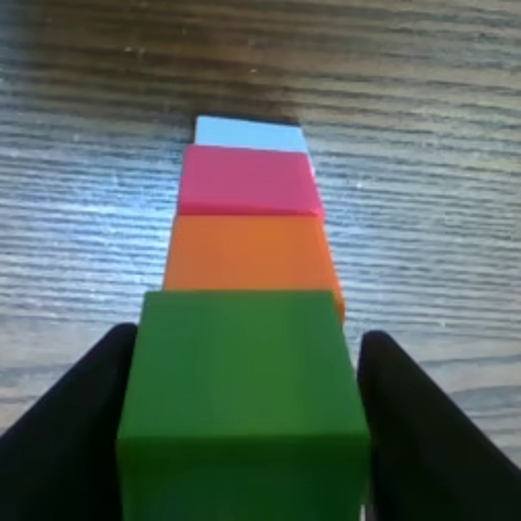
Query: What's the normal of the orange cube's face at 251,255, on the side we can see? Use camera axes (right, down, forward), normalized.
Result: x=0.03, y=-0.84, z=-0.54
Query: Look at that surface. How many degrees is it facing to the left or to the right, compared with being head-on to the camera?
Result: 2° right.
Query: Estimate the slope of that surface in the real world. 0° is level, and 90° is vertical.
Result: 87°.
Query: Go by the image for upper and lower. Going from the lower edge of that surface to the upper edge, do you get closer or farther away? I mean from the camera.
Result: Farther away.
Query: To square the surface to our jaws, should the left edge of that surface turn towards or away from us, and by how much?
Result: 0°.
